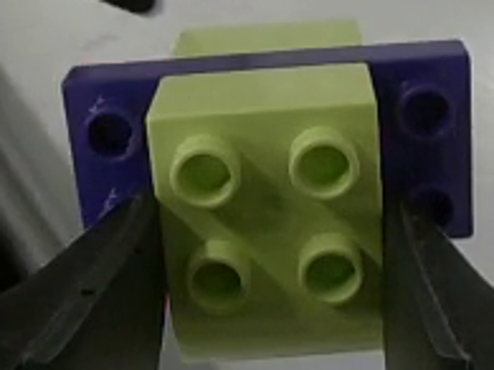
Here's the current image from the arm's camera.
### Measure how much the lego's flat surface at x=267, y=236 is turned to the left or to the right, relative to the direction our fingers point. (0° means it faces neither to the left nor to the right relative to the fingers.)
2° right

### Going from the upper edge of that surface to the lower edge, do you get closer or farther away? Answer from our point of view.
farther away

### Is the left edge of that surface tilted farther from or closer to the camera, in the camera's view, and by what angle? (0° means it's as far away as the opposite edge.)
1° farther

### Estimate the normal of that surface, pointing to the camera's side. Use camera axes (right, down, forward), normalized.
x=-0.04, y=0.41, z=-0.91

